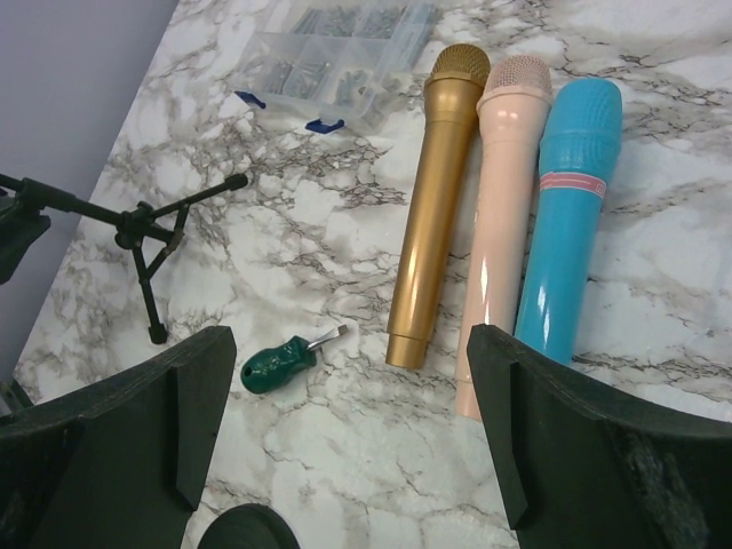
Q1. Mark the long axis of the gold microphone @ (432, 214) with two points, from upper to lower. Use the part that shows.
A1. (462, 44) and (405, 367)

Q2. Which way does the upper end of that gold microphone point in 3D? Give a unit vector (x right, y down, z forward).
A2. [0.19, -0.98, 0.11]

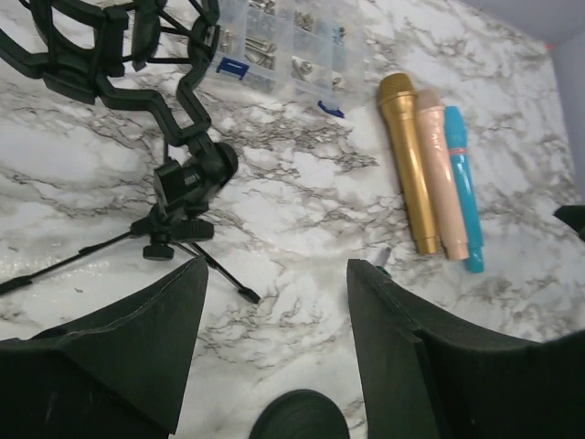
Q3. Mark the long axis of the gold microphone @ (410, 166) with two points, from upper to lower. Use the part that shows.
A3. (390, 75) and (429, 253)

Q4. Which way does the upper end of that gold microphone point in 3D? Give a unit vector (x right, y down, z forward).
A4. [-0.20, -0.98, 0.04]

